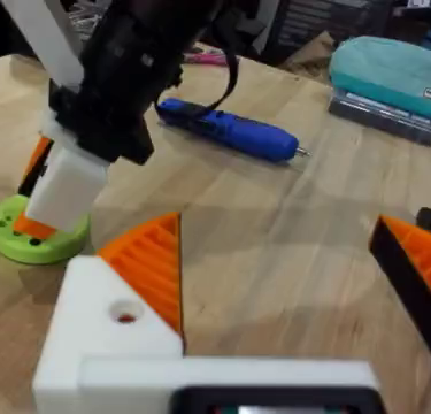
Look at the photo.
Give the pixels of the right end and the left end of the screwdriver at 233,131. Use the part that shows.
310,156 and 158,107
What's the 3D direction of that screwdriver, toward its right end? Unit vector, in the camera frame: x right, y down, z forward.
x=0.93, y=0.34, z=-0.16
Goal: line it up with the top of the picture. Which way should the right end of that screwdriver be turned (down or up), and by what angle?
turn it up by 18 deg
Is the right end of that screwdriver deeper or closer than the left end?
closer
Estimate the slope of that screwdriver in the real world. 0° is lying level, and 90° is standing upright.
1 deg
